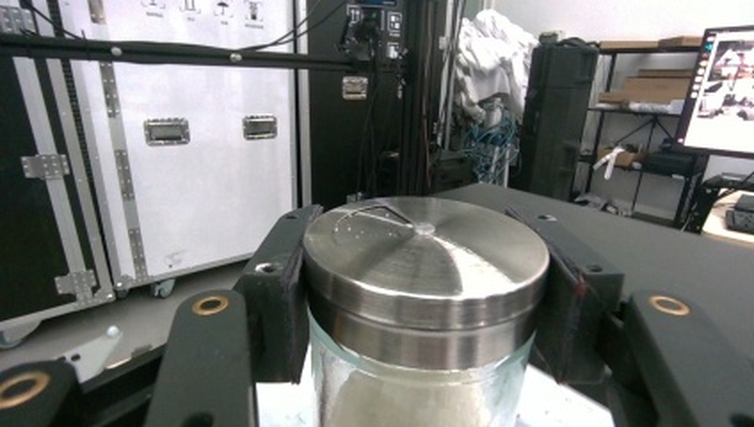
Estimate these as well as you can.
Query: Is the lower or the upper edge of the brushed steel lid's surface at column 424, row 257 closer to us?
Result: Lower
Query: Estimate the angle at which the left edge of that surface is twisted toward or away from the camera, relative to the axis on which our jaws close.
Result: Toward by 1 deg
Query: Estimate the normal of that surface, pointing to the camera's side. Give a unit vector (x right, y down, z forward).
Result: (0.03, -0.92, -0.39)
